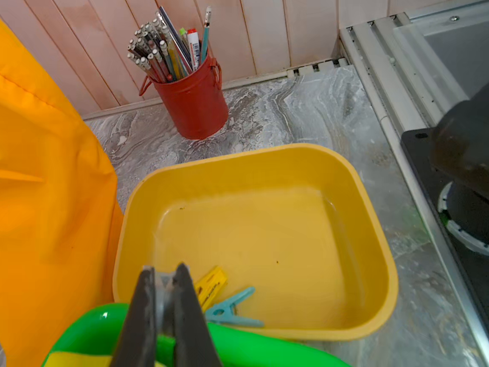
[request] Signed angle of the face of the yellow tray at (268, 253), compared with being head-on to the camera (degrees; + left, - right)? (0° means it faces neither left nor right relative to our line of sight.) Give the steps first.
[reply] Normal (right, down, forward): [-0.19, -0.51, -0.84]
Result: 8
